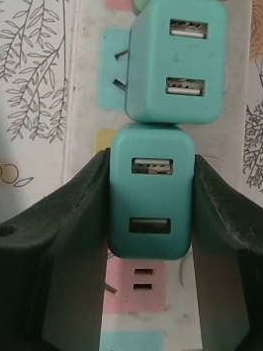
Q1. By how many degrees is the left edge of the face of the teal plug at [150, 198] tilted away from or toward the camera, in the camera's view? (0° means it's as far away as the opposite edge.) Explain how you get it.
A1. Normal (right, down, forward): [0.01, 0.14, -0.99]
Result: 3 degrees toward.

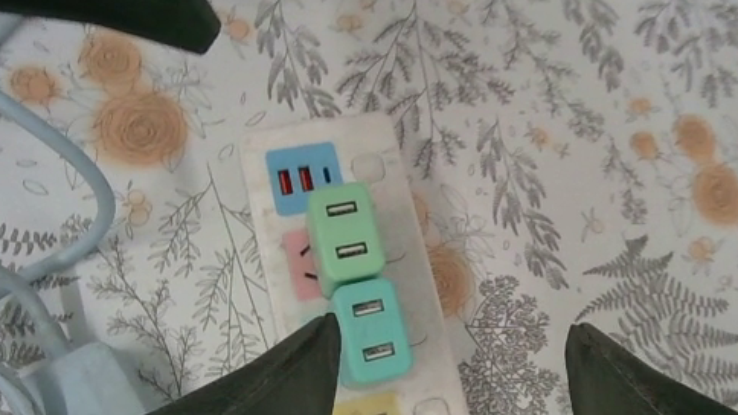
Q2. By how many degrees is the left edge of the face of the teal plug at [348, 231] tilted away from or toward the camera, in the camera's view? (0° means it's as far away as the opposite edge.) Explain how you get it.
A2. Normal (right, down, forward): [0.09, -0.32, -0.94]
Result: 3 degrees toward.

